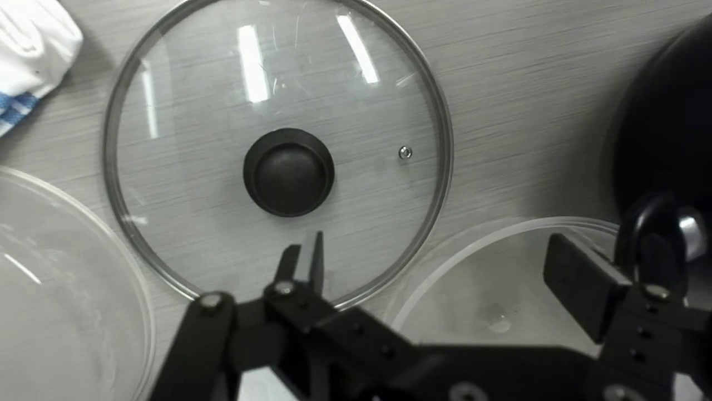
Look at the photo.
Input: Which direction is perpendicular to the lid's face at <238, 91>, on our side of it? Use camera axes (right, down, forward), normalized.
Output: [0.15, 0.26, -0.95]
